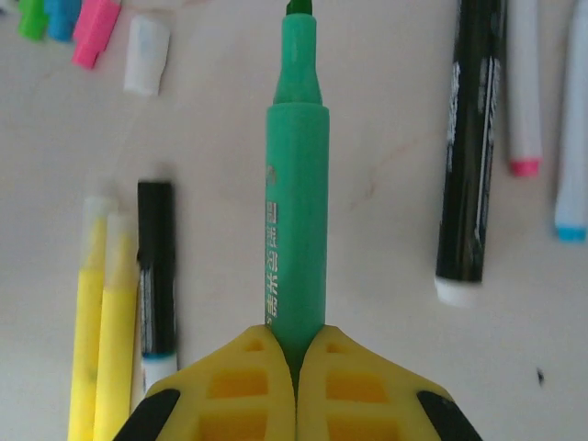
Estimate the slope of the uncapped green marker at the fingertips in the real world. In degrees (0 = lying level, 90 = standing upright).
1 degree
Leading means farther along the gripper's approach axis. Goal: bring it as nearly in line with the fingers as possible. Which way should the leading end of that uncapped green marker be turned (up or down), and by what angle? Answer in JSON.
{"turn": "down", "degrees": 66}
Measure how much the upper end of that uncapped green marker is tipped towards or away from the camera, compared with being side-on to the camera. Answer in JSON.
{"direction": "none", "degrees": 0}
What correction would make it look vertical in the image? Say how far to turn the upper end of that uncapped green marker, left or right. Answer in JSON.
{"turn": "left", "degrees": 1}
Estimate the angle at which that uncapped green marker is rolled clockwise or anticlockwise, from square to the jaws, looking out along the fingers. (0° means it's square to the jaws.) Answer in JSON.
{"direction": "none", "degrees": 0}
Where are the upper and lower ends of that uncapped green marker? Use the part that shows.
(298,0) and (294,393)
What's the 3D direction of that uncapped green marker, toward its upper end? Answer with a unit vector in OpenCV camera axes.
(0.01, -1.00, -0.05)
